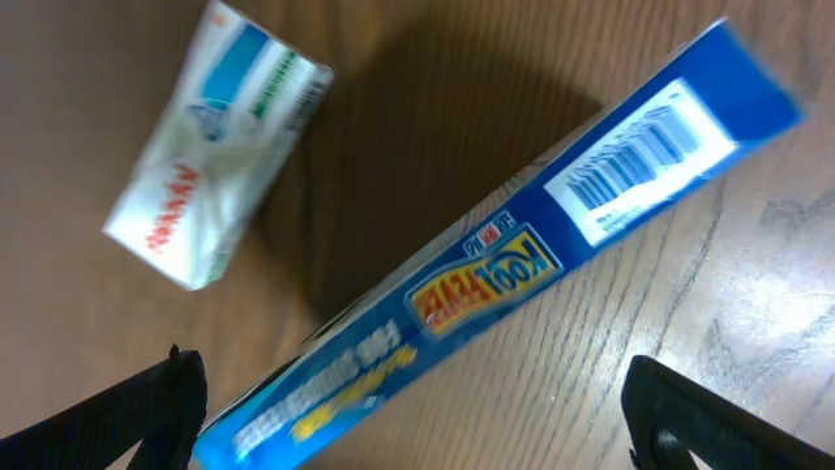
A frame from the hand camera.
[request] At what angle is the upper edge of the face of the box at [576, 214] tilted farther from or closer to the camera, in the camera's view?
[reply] closer to the camera by 4 degrees
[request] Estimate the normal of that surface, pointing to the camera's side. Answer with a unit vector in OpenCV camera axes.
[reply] x=-0.19, y=0.12, z=-0.97
